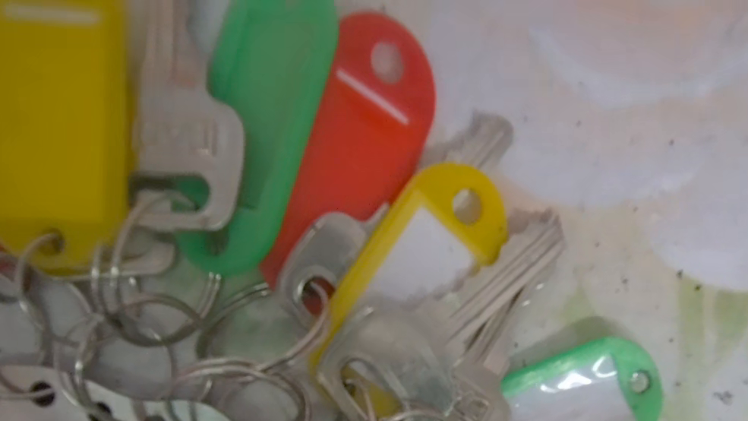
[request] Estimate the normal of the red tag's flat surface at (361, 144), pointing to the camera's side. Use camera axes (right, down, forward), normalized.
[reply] [0.22, -0.18, -0.96]
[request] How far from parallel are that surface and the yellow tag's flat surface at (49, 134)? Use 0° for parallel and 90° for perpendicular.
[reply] 14 degrees
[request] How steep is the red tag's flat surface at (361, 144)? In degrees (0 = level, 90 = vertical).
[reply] 11 degrees
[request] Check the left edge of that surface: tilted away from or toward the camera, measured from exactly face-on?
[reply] toward
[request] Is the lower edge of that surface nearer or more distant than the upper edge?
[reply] nearer
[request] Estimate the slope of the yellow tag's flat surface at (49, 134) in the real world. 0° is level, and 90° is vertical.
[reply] 5 degrees
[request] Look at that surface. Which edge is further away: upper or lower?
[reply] upper
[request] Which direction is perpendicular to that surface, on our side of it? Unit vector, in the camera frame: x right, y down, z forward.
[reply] [0.00, -0.31, -0.95]
